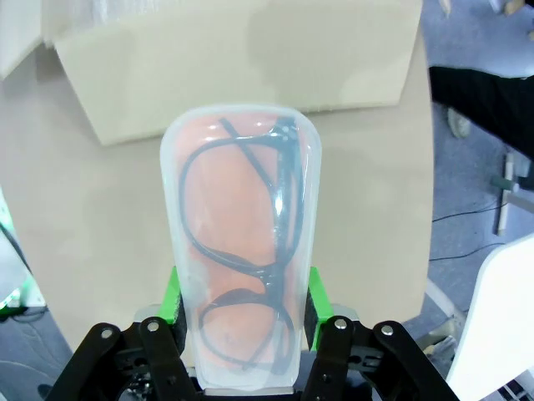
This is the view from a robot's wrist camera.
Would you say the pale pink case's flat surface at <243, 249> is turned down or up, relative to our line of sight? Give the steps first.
Normal (right, down, forward): [0.08, 0.23, -0.97]
Result: Down
